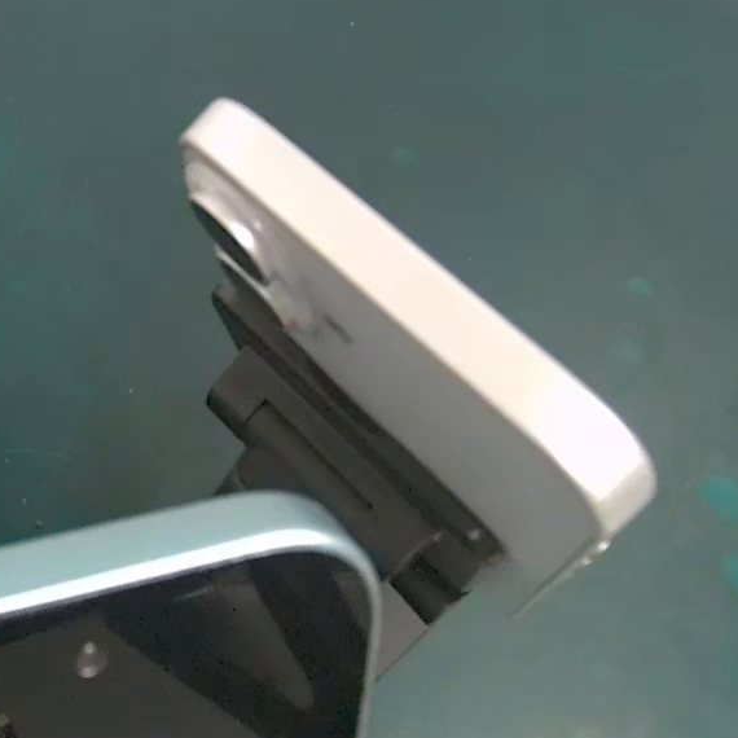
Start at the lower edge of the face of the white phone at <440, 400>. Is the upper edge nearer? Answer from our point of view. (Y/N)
Y

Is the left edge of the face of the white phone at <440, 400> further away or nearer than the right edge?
Further away.

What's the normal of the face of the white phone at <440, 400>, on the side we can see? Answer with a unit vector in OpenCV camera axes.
(-0.69, 0.70, -0.21)

